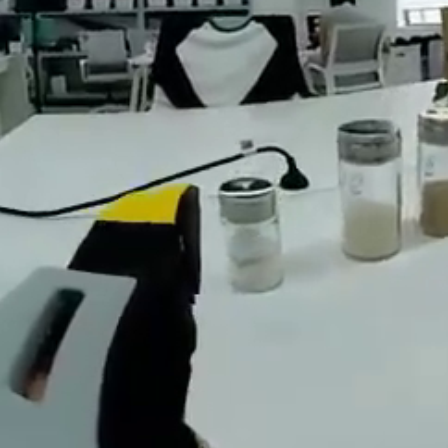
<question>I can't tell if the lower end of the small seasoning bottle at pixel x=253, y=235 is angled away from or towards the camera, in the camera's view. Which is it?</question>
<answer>Away from the camera</answer>
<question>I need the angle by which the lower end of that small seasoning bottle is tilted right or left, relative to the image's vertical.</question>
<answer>Right by 7°</answer>
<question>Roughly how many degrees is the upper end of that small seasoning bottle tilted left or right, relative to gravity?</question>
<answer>Right by 1°</answer>
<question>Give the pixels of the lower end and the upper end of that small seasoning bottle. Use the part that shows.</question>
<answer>x=261, y=291 and x=246, y=178</answer>
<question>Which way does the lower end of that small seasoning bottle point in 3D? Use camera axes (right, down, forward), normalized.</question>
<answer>x=0.09, y=0.91, z=0.41</answer>
